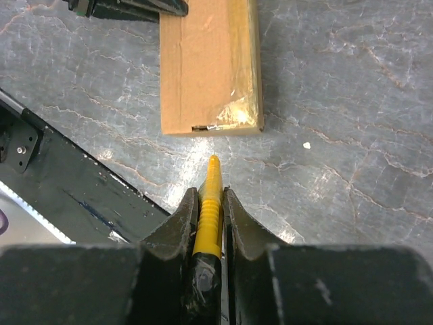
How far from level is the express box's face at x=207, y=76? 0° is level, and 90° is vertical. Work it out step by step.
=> Normal (right, down, forward): [-0.29, 0.03, -0.96]
Up: [-0.28, 0.07, -0.96]
Result: 2°.
